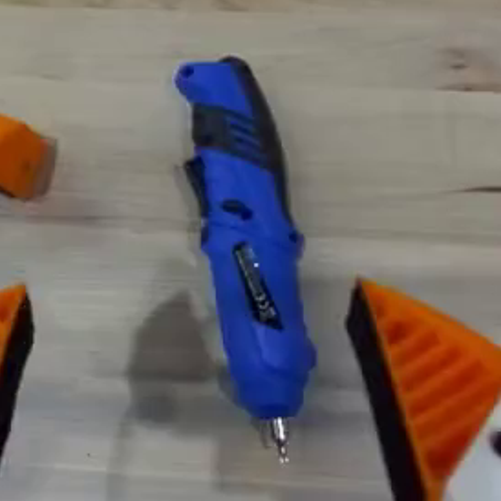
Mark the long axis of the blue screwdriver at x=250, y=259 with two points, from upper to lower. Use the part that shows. x=216, y=57 and x=285, y=461
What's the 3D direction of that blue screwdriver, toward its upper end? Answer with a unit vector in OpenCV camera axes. x=-0.17, y=-0.97, z=0.15
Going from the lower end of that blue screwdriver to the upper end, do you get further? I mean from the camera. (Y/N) Y
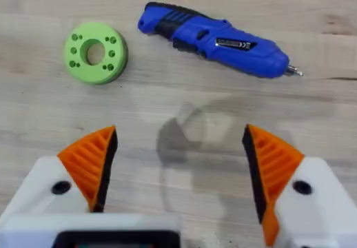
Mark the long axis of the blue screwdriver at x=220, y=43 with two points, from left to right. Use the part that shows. x=141, y=11 and x=302, y=76
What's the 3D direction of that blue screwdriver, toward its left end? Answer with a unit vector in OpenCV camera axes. x=-0.90, y=-0.42, z=0.14
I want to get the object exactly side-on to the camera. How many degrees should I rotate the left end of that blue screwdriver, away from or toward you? Turn it toward me by 7 degrees
